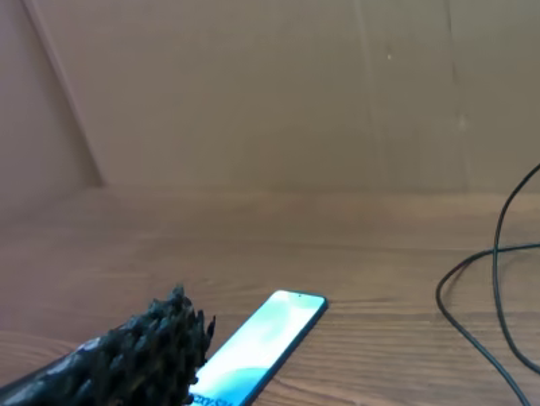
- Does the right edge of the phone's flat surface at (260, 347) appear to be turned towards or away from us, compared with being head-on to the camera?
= Towards
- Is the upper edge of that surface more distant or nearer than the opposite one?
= More distant
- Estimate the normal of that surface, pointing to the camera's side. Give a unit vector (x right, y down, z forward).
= [-0.29, -0.87, -0.40]
